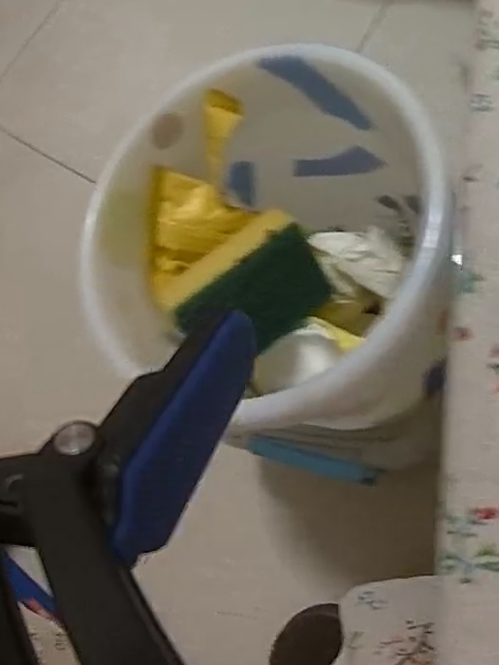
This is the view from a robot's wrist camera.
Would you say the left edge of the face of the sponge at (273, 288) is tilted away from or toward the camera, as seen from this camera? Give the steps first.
Normal (right, down, forward): (0.45, 0.48, -0.76)
Result: toward
